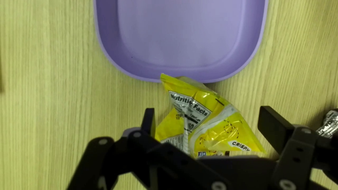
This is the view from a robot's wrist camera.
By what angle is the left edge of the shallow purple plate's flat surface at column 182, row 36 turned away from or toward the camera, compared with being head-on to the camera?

4° toward

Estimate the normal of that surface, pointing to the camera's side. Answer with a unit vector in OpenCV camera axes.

[0.00, 0.17, -0.99]

